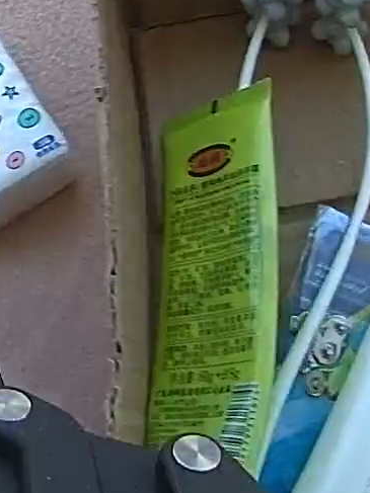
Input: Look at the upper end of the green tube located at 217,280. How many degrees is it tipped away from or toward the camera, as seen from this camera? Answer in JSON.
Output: {"direction": "away", "degrees": 19}
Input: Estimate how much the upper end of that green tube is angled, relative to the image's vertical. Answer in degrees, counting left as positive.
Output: -1
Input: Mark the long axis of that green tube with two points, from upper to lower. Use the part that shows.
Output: 209,84 and 200,475
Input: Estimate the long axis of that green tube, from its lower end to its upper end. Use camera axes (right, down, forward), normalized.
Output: [0.00, -0.94, 0.35]
